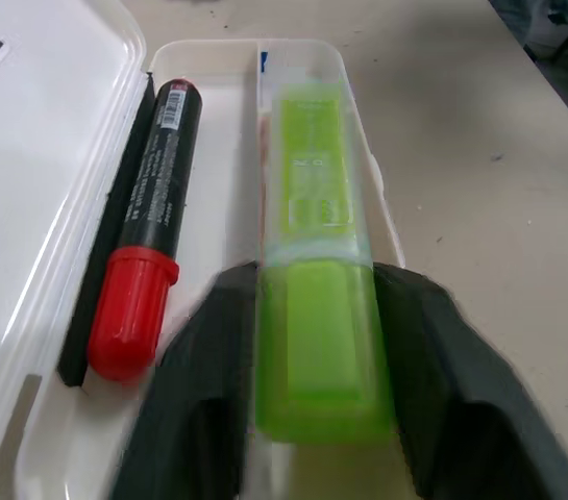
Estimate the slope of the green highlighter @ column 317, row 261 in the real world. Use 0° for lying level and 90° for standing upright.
3 degrees.
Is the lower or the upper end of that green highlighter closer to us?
The lower end.
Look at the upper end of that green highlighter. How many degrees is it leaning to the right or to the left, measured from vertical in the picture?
To the left by 5 degrees.
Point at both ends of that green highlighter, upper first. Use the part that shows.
column 301, row 84 and column 334, row 443
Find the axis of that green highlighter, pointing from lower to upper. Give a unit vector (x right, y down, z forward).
x=-0.02, y=-0.74, z=0.67
